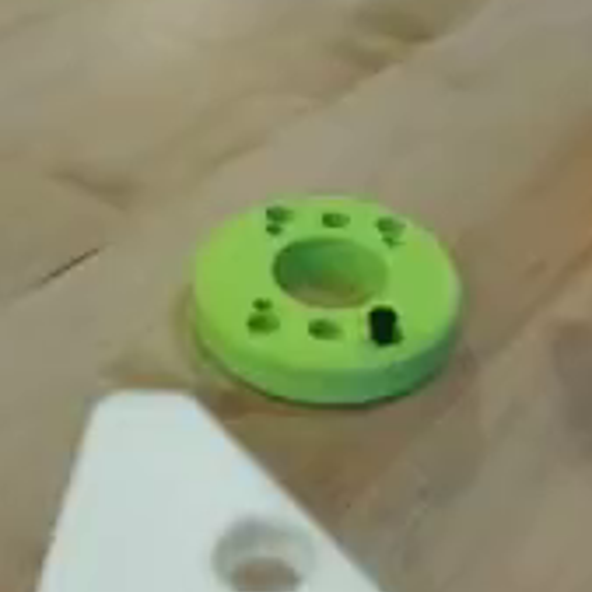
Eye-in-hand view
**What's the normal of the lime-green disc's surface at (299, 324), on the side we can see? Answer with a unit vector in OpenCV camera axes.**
x=0.05, y=-0.75, z=-0.66

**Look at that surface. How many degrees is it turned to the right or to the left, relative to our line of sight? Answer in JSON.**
{"direction": "right", "degrees": 4}

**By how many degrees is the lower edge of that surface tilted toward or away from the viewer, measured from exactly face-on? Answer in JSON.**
{"direction": "toward", "degrees": 48}

